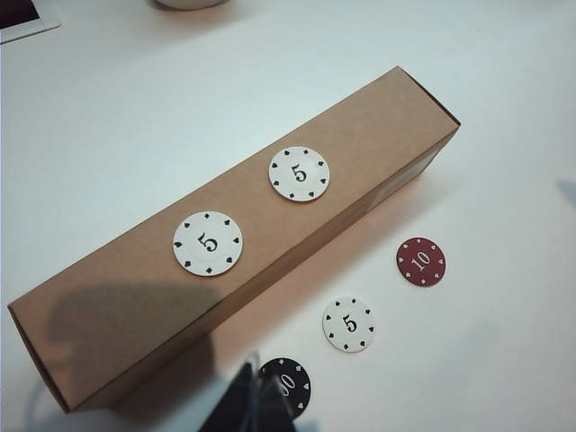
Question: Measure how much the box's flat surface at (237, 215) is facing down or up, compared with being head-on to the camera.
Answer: up by 21°

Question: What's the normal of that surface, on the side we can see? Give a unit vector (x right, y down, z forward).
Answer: [0.11, -0.36, -0.93]

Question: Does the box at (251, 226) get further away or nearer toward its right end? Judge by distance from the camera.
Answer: further away

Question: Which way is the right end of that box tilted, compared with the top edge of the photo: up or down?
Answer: up

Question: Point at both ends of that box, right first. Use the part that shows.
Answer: (440, 94) and (38, 375)

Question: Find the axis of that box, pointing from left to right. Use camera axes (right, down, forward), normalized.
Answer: [0.77, -0.55, 0.31]

